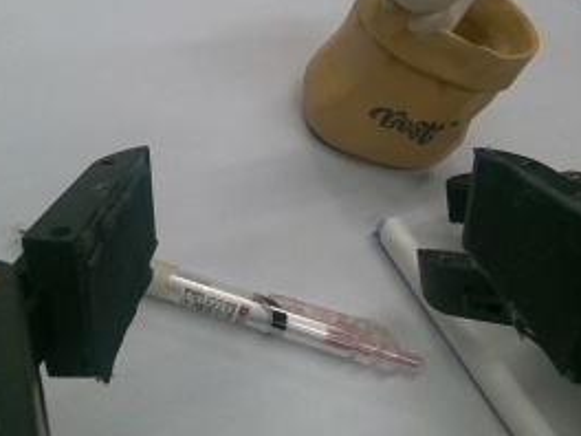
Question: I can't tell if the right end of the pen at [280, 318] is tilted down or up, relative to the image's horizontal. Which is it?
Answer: down

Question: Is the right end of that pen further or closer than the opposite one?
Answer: further

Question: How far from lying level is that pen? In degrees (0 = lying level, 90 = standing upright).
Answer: 1 degree

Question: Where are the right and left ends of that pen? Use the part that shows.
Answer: [422, 360] and [146, 278]

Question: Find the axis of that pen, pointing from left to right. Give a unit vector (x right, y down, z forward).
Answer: (0.93, 0.30, 0.22)

